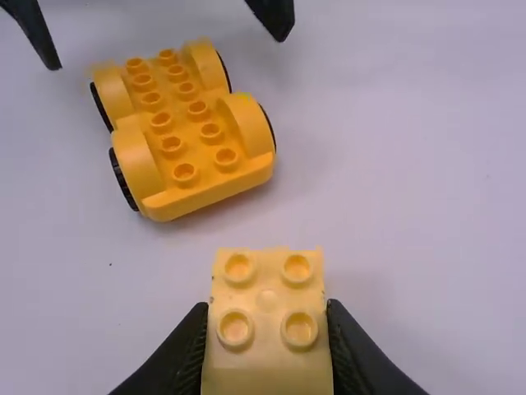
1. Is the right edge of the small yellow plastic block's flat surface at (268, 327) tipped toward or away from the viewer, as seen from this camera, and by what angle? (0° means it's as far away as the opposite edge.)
1 deg away.
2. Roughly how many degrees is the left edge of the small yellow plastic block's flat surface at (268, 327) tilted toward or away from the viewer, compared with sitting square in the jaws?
1 deg toward.
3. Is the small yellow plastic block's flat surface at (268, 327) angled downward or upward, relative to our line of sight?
Up.
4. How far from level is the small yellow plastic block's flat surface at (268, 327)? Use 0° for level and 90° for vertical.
2 deg.
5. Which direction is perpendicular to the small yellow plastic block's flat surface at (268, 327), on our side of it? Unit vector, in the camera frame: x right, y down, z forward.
[0.00, -0.61, -0.80]
